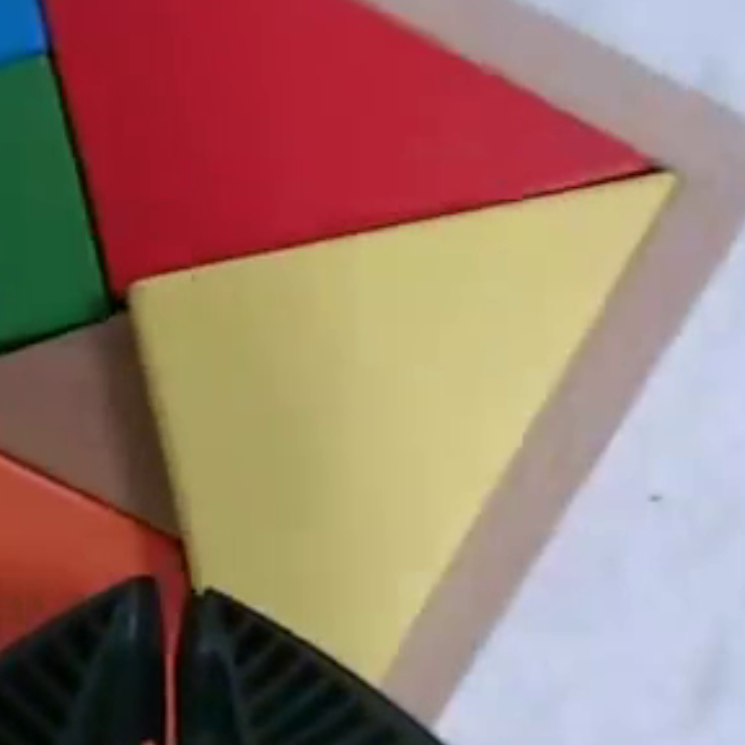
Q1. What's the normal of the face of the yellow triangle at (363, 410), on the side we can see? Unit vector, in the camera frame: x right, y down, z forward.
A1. (0.08, -0.10, -0.99)

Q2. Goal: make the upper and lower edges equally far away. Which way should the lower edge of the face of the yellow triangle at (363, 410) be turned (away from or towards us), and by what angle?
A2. turn it away from us by 4 degrees

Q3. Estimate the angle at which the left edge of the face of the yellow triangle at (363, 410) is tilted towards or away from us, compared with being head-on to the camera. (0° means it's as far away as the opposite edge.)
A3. towards us by 4 degrees

